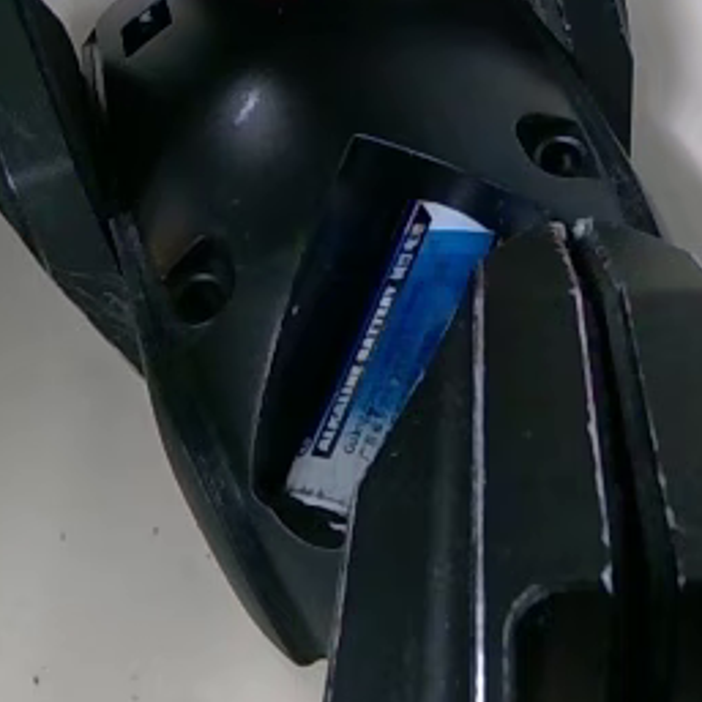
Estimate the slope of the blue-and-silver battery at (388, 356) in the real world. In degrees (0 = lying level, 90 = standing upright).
18 deg
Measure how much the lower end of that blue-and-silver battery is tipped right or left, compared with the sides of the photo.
left by 26 deg
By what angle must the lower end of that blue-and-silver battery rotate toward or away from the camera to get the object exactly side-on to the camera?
turn it away from the camera by 1 deg
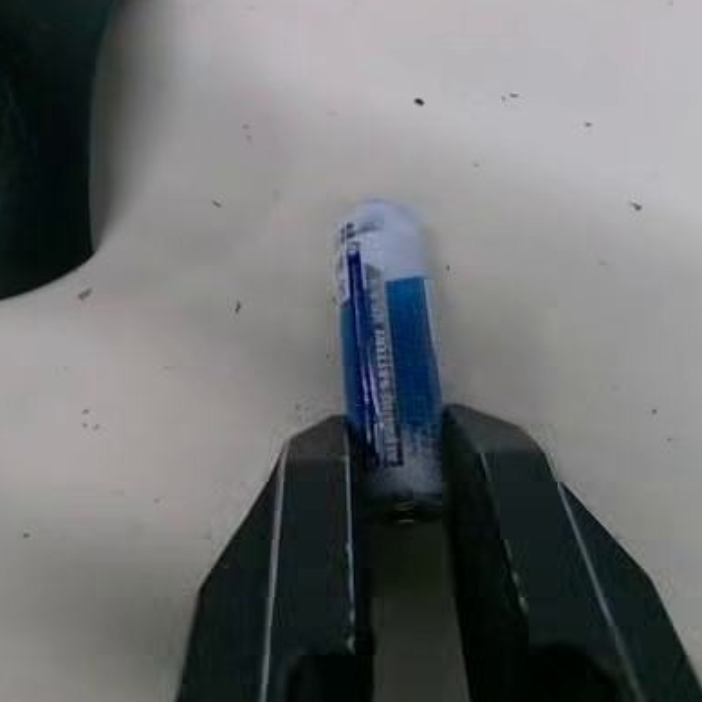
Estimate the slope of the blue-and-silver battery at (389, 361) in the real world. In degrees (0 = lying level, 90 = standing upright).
1 deg
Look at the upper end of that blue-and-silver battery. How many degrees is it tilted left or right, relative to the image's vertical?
left by 4 deg
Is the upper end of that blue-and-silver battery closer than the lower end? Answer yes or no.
no
